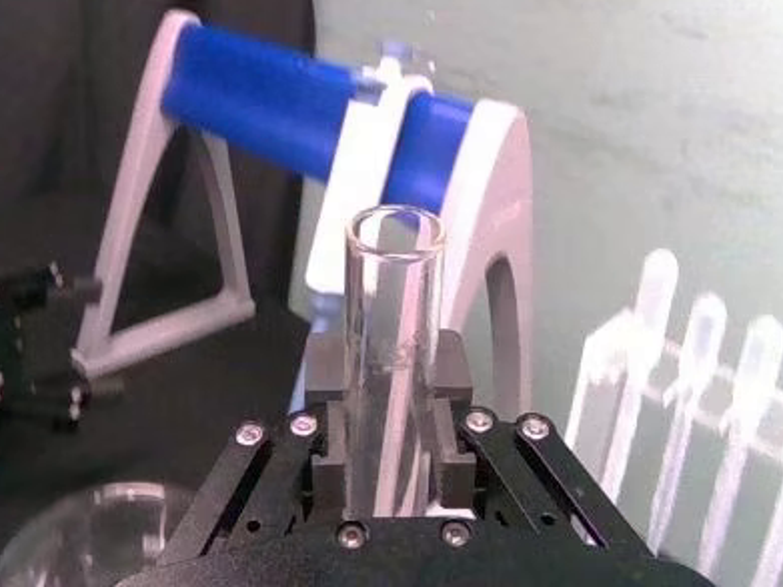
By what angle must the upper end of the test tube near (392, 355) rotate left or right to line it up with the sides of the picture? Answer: Turn it 3 degrees left.
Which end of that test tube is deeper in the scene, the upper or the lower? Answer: Lower.
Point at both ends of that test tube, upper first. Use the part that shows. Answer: (400, 206) and (384, 520)
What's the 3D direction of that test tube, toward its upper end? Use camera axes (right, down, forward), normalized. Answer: (0.05, -0.88, -0.46)
